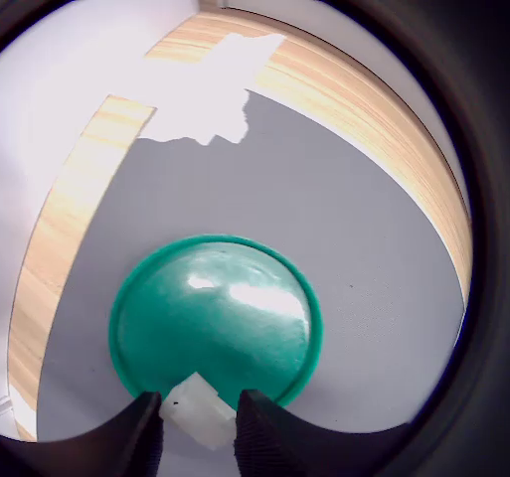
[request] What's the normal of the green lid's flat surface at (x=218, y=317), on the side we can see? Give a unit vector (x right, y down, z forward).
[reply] (0.09, -0.08, -0.99)
